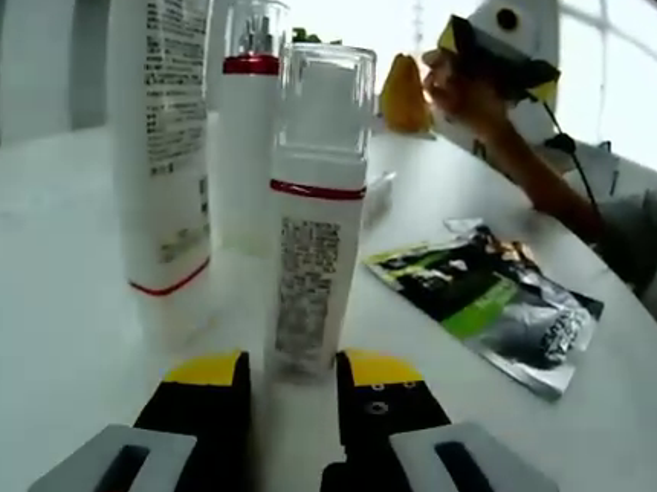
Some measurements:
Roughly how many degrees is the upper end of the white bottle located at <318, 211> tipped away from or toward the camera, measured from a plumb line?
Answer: 4° away
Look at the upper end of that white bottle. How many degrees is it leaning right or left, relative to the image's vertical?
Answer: 4° right
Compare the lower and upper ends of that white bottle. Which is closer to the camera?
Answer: upper
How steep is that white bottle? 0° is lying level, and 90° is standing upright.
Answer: 86°
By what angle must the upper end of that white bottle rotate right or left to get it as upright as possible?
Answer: turn it 2° right
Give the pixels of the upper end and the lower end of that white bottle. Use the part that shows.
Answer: <327, 44> and <302, 377>
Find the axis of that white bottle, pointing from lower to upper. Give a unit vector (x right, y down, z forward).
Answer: [0.09, -0.92, -0.39]
